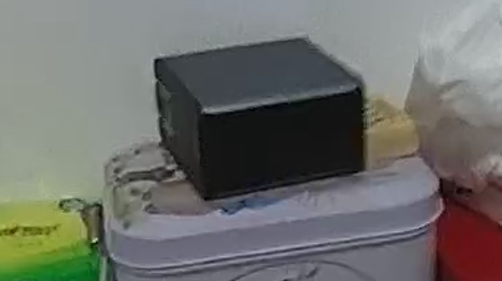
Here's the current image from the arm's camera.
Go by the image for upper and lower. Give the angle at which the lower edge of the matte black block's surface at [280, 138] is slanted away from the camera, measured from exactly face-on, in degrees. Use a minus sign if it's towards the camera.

19

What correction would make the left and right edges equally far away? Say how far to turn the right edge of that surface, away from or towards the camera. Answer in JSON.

{"turn": "towards", "degrees": 17}

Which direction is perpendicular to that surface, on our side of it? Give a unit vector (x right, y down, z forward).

(0.26, 0.31, -0.92)

